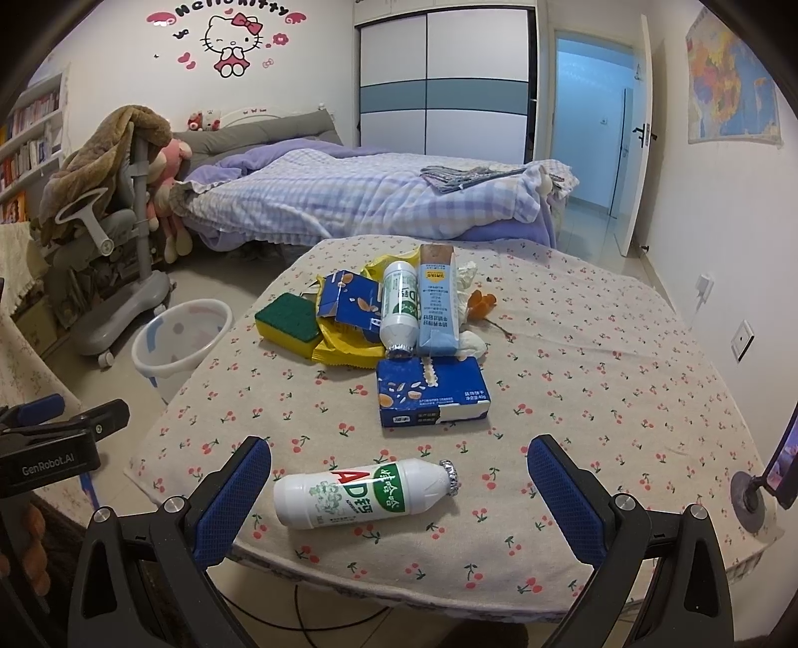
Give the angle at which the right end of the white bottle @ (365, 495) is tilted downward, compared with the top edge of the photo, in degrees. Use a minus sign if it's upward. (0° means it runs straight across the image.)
-9
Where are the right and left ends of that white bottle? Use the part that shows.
(457, 476) and (273, 504)
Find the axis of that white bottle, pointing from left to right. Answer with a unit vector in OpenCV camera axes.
x=0.97, y=-0.10, z=0.20
